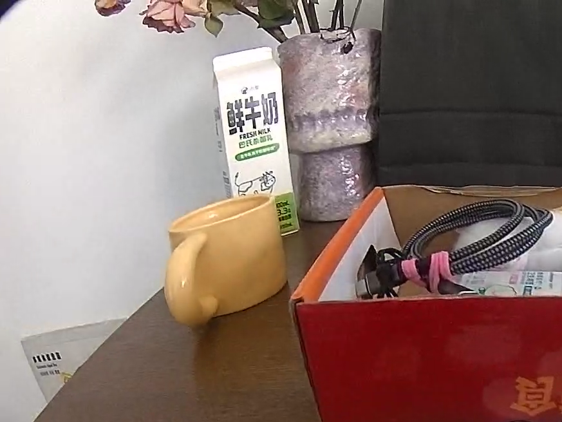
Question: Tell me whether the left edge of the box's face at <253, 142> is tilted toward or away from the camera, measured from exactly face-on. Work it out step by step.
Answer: Normal (right, down, forward): x=0.25, y=0.13, z=-0.96
Result: Toward the camera.

